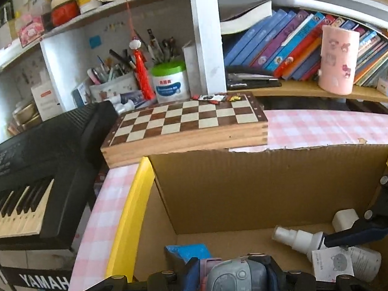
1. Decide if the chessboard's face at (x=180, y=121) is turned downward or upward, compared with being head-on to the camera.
Upward
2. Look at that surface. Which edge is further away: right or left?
The left edge
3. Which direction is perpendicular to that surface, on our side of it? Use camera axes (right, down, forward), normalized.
x=-0.17, y=-0.82, z=-0.54
